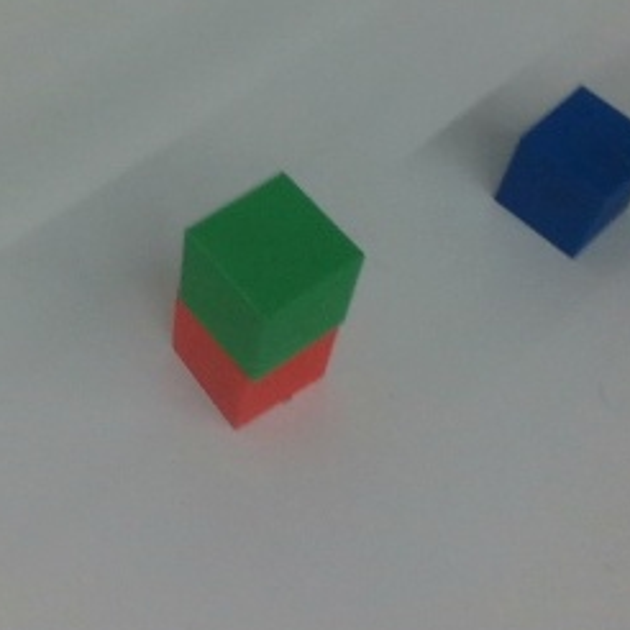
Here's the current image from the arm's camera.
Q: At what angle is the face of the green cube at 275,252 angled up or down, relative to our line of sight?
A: 29 deg up
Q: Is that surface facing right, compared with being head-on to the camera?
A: yes
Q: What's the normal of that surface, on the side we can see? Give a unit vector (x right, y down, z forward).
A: (0.18, -0.43, -0.88)
